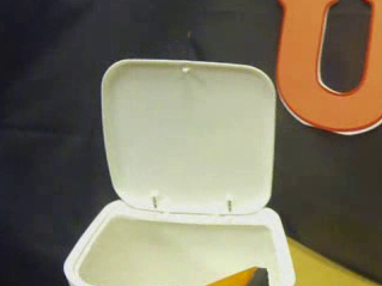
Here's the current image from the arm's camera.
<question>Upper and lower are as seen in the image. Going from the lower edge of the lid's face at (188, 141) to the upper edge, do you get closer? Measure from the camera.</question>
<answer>Yep.</answer>
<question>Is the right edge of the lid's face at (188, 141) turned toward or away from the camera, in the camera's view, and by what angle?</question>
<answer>7 deg toward.</answer>
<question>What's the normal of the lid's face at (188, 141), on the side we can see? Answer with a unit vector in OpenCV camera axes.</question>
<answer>[-0.10, 0.39, -0.91]</answer>
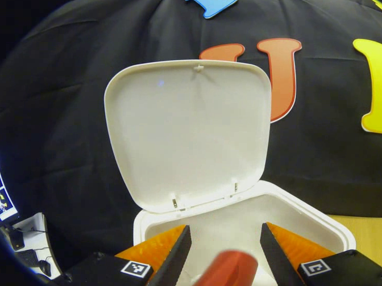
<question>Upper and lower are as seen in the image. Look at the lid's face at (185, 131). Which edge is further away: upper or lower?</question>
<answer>Lower.</answer>
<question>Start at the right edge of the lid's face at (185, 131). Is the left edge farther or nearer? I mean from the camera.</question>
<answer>Nearer.</answer>
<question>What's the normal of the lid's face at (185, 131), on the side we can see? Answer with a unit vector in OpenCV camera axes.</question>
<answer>[0.29, 0.25, -0.92]</answer>
